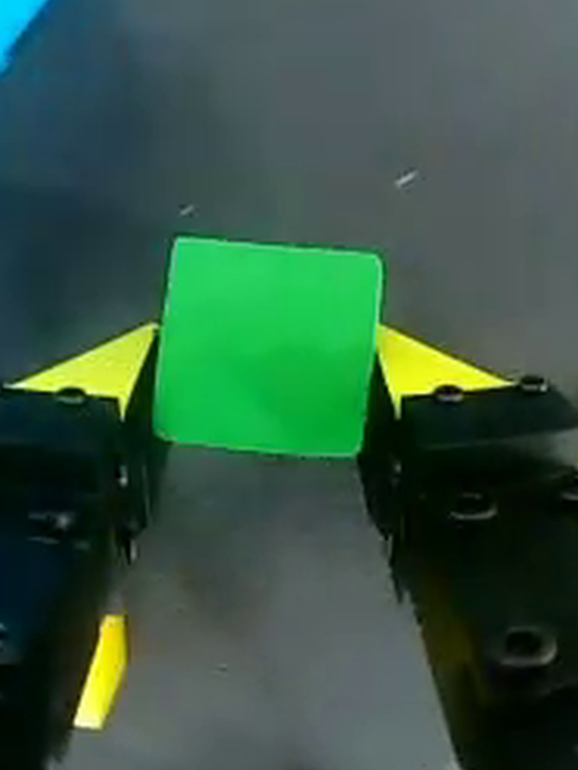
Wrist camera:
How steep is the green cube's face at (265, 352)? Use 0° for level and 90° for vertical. 4°
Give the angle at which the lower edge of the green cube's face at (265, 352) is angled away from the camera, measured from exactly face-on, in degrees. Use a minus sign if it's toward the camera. 7
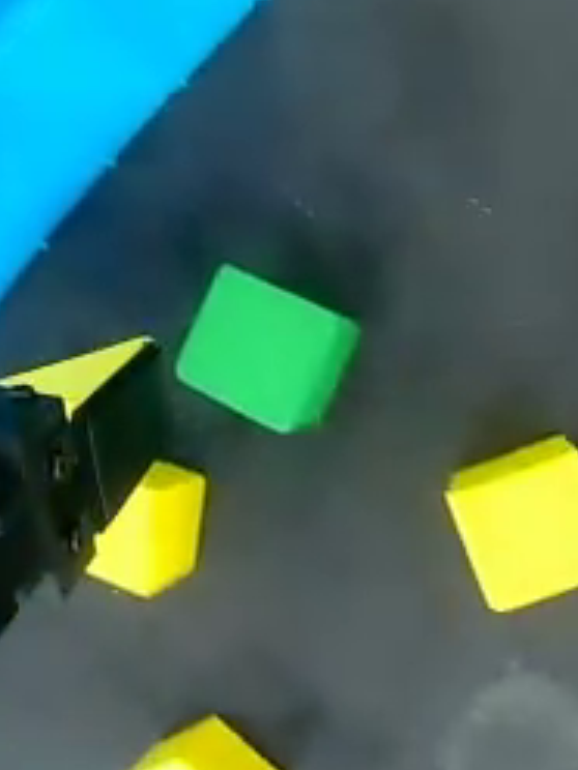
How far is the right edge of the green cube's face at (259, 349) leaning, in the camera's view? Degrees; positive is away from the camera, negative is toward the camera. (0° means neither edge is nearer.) -20
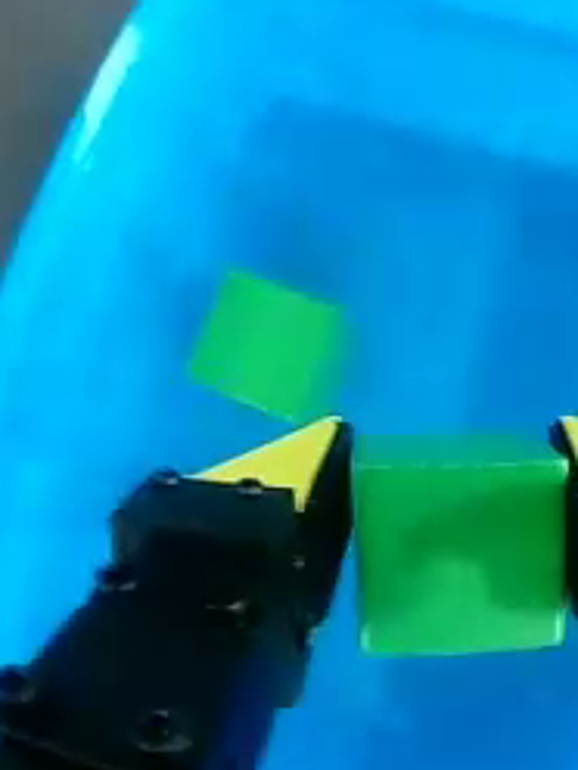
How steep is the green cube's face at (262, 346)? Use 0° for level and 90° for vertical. 10°
